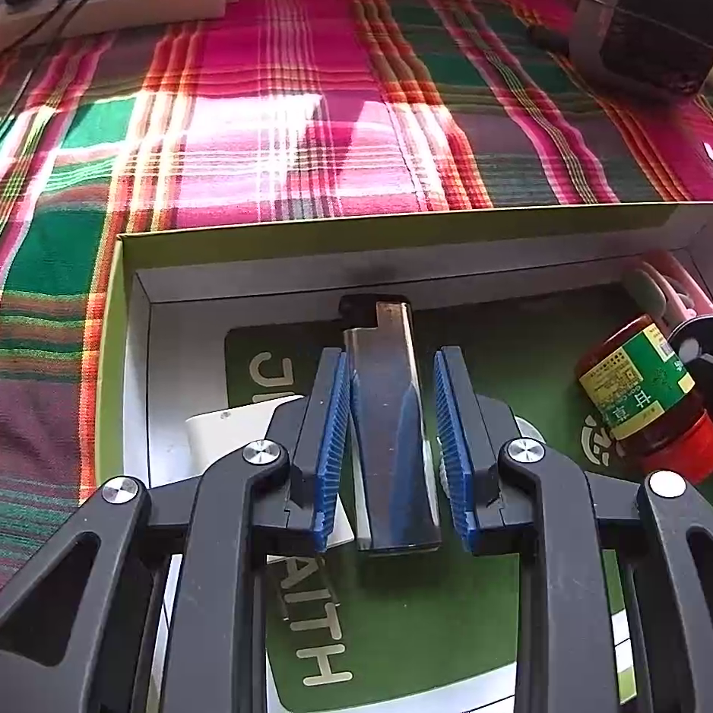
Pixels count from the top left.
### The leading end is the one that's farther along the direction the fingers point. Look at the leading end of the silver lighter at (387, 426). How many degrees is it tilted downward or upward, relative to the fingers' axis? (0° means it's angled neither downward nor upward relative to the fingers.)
Up by 37°

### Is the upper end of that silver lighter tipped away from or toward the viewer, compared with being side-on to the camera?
Away

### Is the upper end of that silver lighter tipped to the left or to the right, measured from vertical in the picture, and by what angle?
Left by 5°

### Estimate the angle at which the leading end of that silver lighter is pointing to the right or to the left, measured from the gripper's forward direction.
Left by 5°

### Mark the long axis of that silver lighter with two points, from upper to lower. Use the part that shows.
(377, 299) and (398, 553)

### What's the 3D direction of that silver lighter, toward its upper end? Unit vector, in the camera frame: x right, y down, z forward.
x=-0.04, y=-0.91, z=0.40

